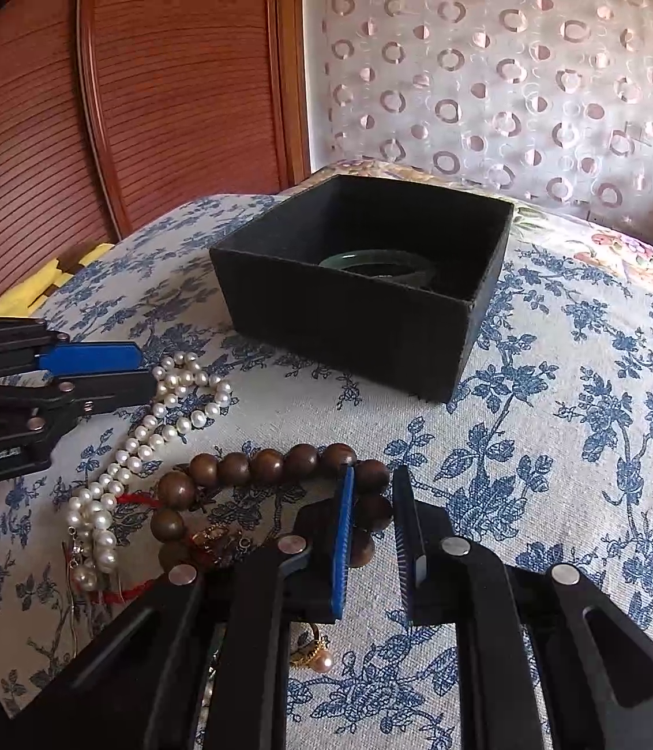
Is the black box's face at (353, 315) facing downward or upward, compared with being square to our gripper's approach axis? downward
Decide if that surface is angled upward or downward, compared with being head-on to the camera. downward
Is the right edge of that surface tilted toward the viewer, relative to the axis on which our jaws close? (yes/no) yes
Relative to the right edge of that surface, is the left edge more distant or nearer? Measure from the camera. more distant
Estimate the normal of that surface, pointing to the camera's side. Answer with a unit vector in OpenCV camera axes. x=-0.51, y=0.67, z=-0.54
